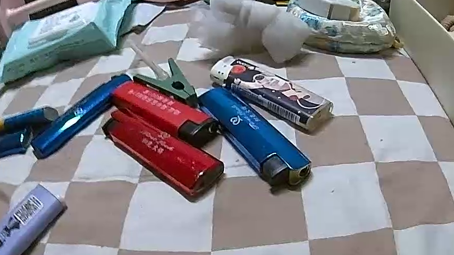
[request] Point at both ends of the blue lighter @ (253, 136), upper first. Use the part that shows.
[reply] (205, 88) and (300, 186)
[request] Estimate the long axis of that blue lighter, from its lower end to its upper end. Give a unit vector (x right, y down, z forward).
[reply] (-0.49, -0.53, 0.69)
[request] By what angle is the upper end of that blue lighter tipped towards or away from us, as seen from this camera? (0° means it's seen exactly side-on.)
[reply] 41 deg away
